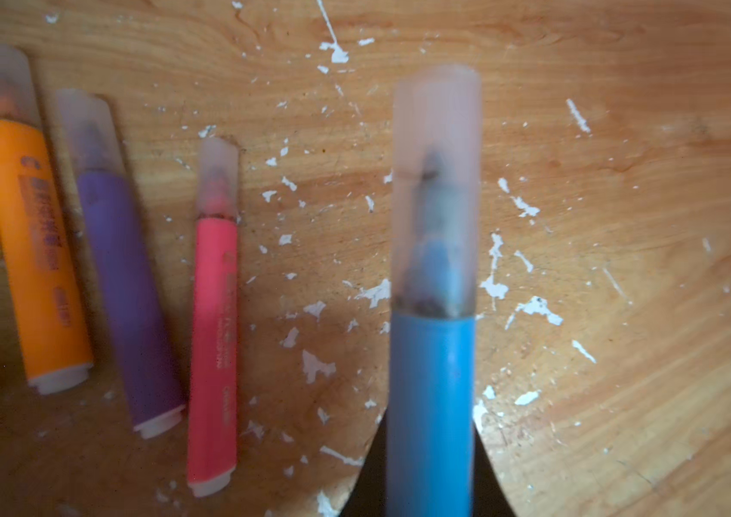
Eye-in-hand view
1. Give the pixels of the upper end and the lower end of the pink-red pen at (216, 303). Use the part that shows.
(220, 139) and (211, 493)
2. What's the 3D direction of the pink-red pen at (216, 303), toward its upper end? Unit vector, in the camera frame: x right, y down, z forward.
x=-0.07, y=-0.98, z=0.18
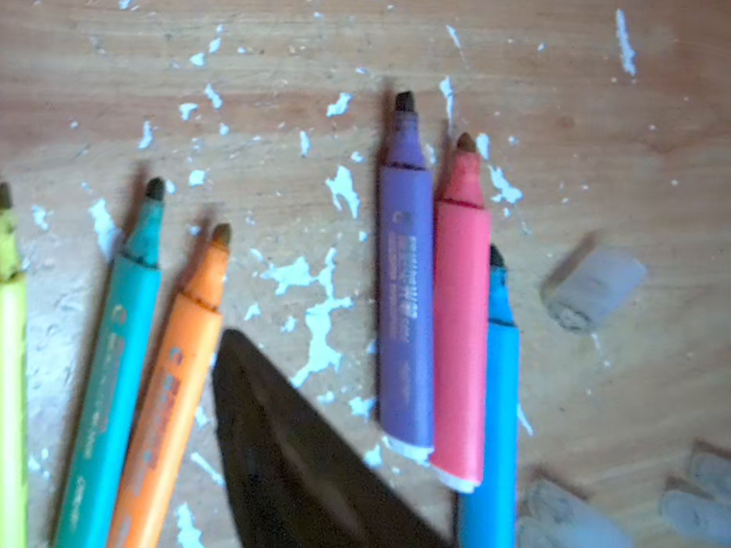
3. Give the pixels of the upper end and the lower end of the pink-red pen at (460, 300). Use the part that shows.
(465, 133) and (456, 490)
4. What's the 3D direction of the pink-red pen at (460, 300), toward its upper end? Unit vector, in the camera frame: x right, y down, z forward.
x=0.12, y=-0.97, z=-0.21
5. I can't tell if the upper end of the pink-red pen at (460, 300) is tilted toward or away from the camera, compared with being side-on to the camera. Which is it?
toward the camera
